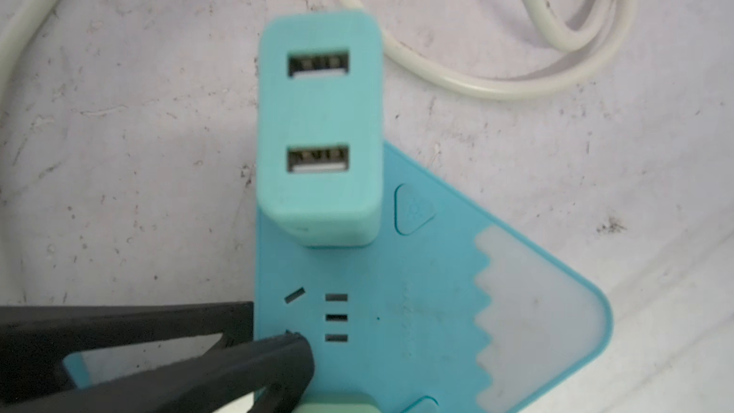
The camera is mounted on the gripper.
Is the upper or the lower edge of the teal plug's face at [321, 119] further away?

the upper edge

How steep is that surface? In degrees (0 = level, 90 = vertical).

9°

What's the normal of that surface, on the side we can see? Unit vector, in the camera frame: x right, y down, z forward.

(-0.01, -0.22, -0.98)

